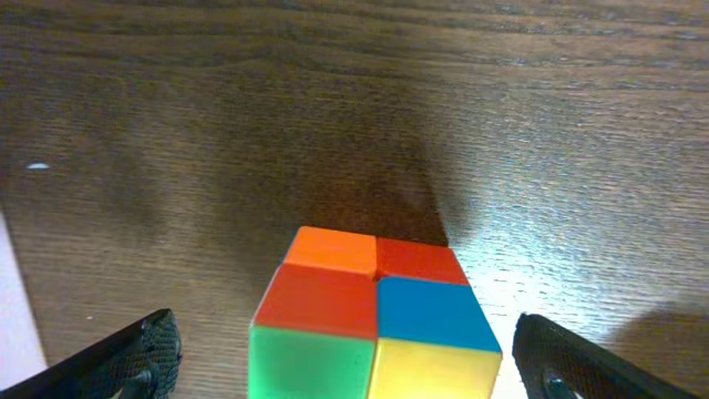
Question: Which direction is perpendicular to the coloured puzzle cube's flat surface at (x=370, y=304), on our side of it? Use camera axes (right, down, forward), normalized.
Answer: (0.12, -0.94, -0.32)

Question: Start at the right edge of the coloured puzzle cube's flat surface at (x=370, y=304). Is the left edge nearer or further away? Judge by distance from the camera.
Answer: nearer

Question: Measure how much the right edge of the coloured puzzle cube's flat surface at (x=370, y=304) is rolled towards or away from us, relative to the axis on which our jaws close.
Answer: 7° away

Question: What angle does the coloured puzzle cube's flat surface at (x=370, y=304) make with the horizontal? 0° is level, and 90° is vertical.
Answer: 90°

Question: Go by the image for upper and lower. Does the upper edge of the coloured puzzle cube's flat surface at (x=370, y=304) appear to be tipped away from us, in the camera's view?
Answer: yes

